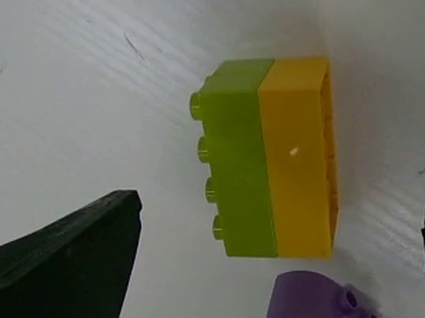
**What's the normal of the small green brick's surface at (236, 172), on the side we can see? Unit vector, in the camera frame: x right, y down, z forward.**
x=-0.29, y=0.47, z=-0.83

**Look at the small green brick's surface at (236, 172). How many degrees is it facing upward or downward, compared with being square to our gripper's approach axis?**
up by 24 degrees

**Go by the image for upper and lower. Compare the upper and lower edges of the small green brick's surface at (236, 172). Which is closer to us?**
upper

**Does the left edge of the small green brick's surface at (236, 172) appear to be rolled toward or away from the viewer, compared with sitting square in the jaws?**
away

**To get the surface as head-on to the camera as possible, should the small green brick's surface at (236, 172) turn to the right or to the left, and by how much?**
turn it right by 17 degrees

